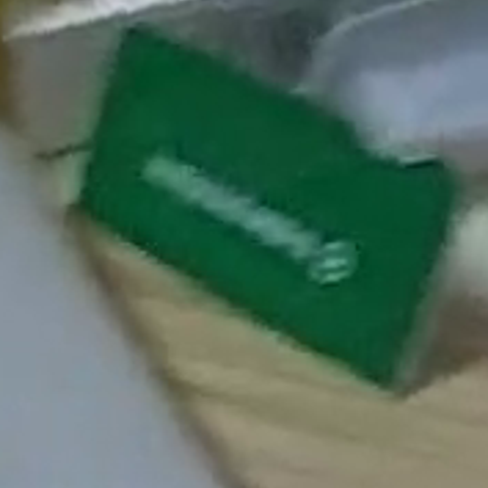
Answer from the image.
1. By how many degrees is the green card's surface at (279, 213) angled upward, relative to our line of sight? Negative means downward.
0
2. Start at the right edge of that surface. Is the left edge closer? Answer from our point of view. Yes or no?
no
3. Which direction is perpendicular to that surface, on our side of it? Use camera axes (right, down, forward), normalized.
(-0.62, 0.01, -0.79)
